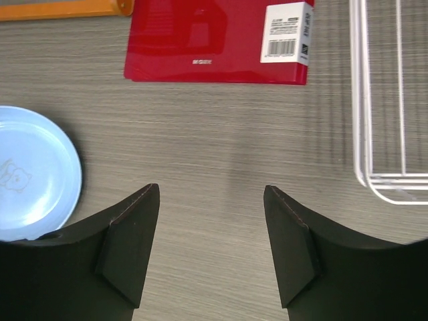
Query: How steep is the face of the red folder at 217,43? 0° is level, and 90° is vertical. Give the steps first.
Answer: Normal (right, down, forward): (-0.30, -0.04, -0.95)
Up: (-0.27, -0.05, -0.96)
Result: 2 degrees.
